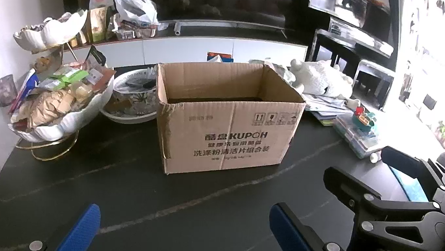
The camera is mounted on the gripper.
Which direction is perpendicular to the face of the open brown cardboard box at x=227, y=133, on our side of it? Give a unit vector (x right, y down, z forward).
(0.22, 0.64, -0.73)
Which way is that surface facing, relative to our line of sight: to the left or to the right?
Right.
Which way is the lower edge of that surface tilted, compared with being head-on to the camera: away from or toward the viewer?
Away.
